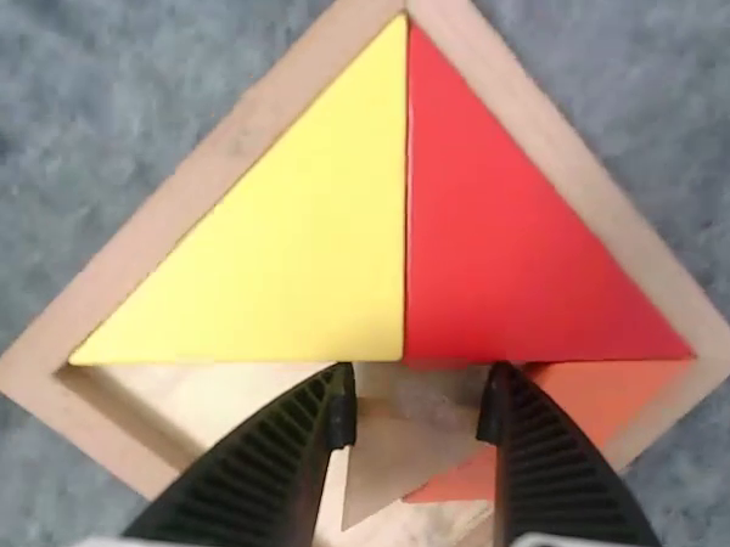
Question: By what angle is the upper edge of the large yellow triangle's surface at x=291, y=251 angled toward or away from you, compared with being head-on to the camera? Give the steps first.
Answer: Normal (right, down, forward): (0.03, 0.17, -0.99)
Result: toward by 7 degrees

